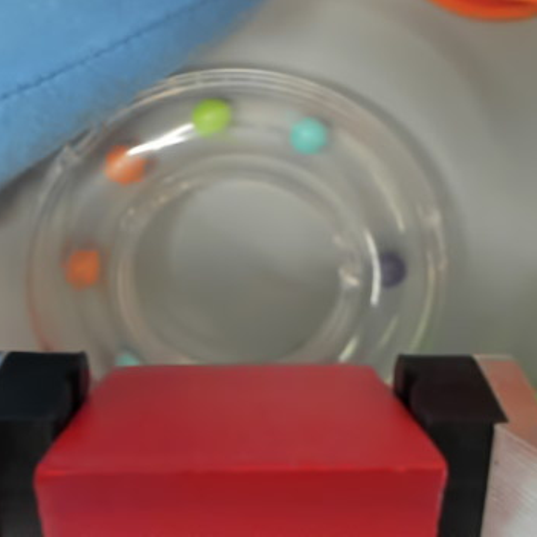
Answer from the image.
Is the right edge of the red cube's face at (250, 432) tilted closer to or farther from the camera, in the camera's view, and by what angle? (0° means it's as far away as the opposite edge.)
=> 0 degrees
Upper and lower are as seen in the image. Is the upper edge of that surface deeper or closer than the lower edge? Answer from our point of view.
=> deeper
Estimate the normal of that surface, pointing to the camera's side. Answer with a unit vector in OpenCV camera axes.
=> x=0.00, y=-0.97, z=-0.25
